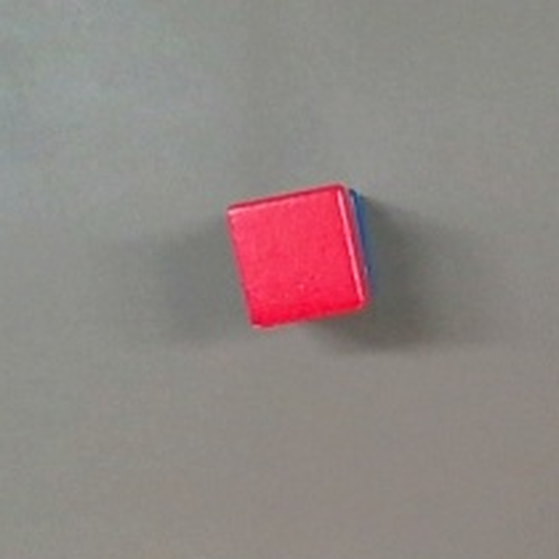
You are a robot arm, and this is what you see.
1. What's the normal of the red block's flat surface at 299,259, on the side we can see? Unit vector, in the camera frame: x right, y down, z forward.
(-0.15, 0.11, -0.98)
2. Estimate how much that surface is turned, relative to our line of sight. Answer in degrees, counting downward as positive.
5
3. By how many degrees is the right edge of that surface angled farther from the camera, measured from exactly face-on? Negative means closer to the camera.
-7
